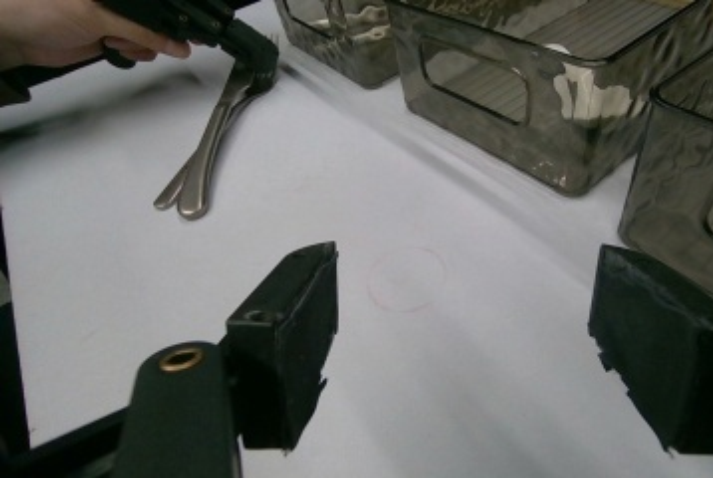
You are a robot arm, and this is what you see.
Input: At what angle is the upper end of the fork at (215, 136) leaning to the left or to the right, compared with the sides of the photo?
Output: Right by 28 degrees
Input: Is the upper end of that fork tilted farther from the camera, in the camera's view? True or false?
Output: True
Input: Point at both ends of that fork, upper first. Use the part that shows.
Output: (257, 57) and (173, 215)
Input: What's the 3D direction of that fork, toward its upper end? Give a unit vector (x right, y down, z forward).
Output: [0.13, -0.78, 0.60]
